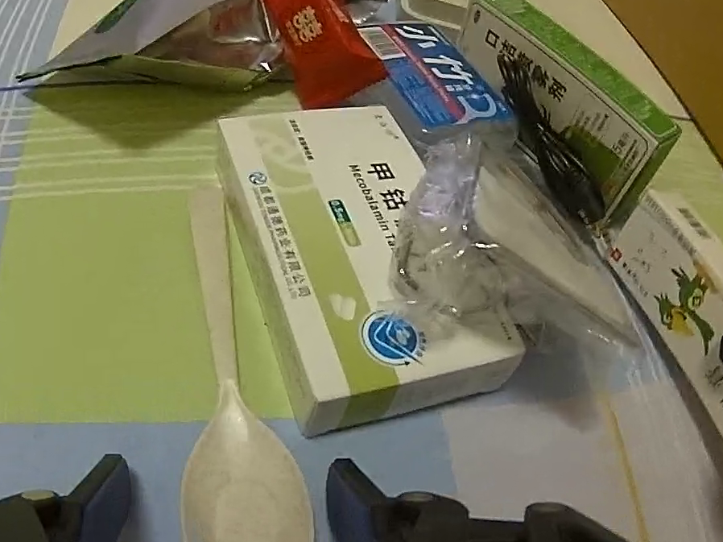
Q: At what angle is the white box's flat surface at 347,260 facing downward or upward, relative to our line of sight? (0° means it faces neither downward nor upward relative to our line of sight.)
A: Up by 39°
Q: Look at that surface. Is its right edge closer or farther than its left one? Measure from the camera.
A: Farther
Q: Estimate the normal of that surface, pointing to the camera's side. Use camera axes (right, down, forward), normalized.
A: (0.21, -0.60, -0.77)
